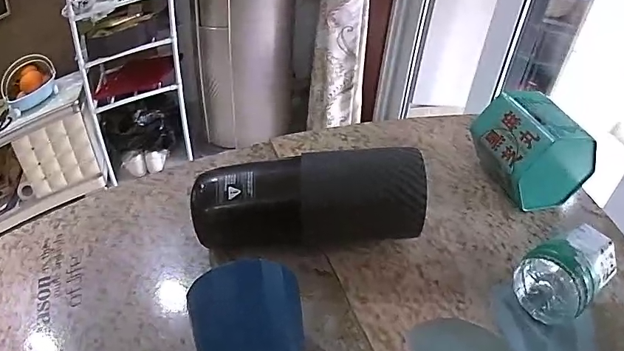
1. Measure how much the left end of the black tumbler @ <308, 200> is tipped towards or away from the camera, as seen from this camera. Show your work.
Ends: left <191, 214>; right <427, 195>
Axis, right to left (right, down, forward): [-1.00, 0.06, 0.00]
Result: 0°
